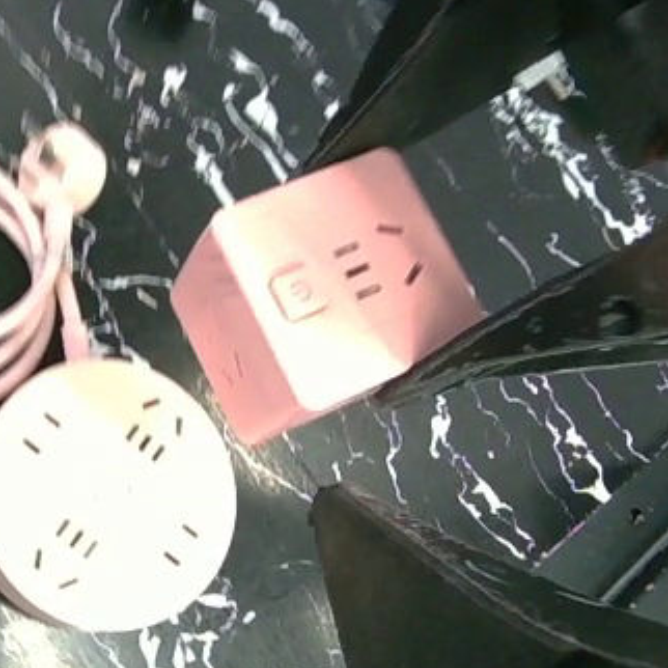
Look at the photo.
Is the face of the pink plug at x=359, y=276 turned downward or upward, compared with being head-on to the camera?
Upward
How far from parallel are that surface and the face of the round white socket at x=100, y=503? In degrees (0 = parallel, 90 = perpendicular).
12°
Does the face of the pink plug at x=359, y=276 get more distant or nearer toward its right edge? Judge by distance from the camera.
More distant
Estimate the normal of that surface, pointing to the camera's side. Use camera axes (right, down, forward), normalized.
x=0.36, y=-0.28, z=-0.89
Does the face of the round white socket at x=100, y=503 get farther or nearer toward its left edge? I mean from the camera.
Nearer
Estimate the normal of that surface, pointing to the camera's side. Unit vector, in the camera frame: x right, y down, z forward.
x=0.53, y=-0.32, z=-0.79
